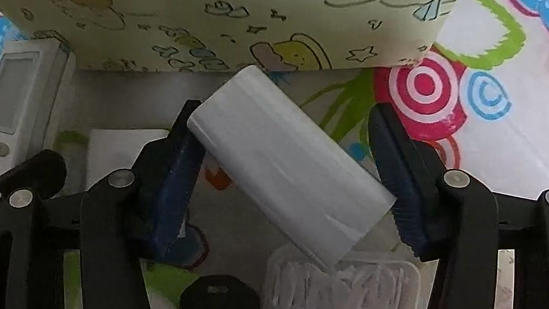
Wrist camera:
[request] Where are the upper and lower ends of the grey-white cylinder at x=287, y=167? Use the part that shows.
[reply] x=219, y=89 and x=359, y=241
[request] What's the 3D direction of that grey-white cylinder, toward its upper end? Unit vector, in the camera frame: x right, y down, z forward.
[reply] [-0.64, -0.74, 0.21]
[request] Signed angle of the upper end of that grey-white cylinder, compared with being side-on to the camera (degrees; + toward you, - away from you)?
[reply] -10
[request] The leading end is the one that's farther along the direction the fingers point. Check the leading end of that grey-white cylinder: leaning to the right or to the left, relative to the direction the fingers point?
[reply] to the left
